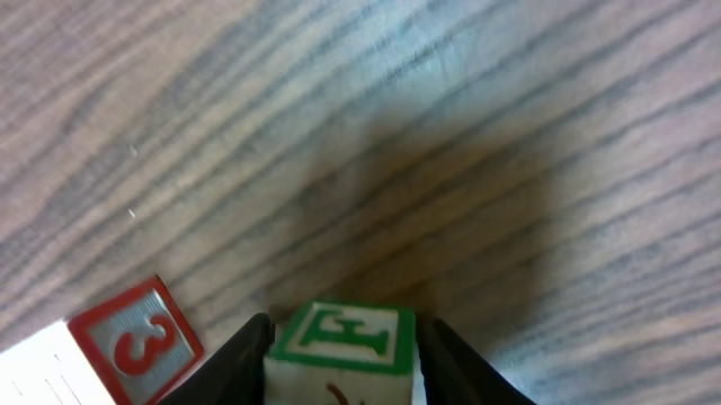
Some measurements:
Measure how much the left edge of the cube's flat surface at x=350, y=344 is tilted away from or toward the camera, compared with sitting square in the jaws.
Toward by 1°
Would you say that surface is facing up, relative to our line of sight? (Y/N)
Y
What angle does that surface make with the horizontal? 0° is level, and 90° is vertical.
89°
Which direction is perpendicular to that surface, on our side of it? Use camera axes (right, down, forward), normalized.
(0.03, -0.98, -0.19)
